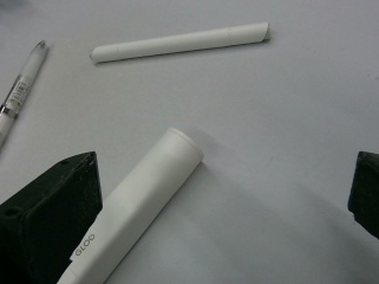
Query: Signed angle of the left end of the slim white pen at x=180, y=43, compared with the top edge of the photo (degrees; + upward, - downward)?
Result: -8
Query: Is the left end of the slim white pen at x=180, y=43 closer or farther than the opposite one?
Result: farther
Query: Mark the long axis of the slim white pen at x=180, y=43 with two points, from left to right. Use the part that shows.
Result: x=90, y=55 and x=268, y=31
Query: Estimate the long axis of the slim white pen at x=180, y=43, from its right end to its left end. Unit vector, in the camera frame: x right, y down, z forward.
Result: x=-0.96, y=0.03, z=0.29
